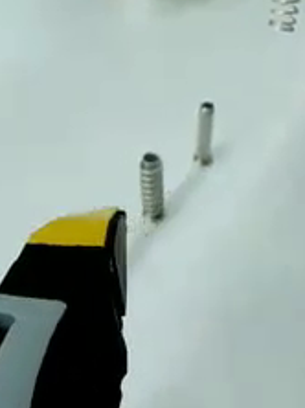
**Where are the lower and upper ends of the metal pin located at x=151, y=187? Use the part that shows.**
x=153, y=221 and x=150, y=153

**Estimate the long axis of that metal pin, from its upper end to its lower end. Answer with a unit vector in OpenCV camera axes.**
[0.02, 0.65, 0.76]

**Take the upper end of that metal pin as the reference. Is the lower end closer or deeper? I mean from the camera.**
deeper

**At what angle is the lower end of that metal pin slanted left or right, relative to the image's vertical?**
right by 3 degrees

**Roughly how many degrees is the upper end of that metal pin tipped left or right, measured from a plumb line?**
left by 1 degree

